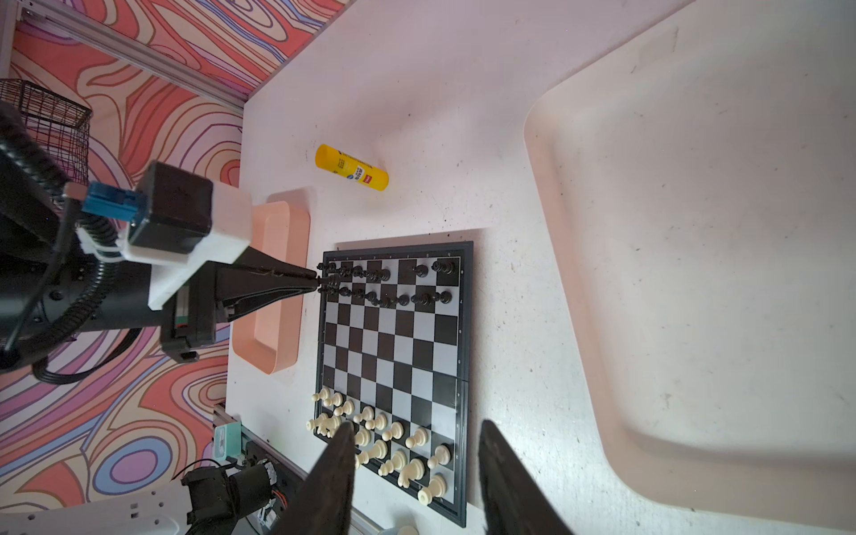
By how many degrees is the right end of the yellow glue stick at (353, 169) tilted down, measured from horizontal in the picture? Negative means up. 23
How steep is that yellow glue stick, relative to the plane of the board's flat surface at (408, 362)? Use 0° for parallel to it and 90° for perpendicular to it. 88°
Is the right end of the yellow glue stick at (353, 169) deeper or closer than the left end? Deeper
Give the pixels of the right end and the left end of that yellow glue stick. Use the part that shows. (387, 183) and (316, 153)
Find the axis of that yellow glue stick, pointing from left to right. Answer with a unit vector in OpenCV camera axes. x=0.62, y=0.09, z=0.78
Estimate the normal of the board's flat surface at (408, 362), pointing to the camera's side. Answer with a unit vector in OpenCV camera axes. x=-0.60, y=-0.07, z=-0.80
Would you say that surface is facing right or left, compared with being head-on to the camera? Left
